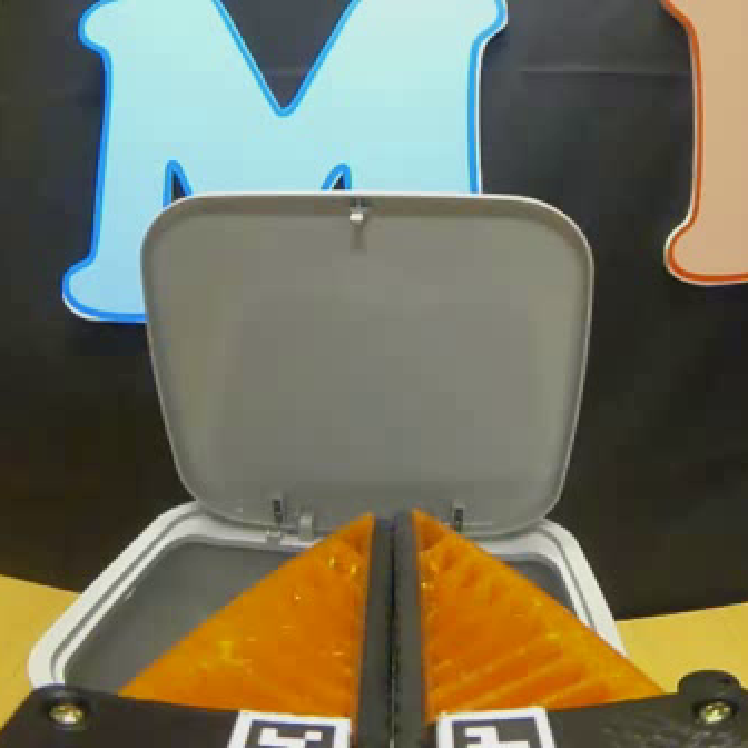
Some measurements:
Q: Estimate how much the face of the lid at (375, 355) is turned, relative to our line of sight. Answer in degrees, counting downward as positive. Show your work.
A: Normal (right, down, forward): (-0.09, 0.39, -0.92)
Result: 21
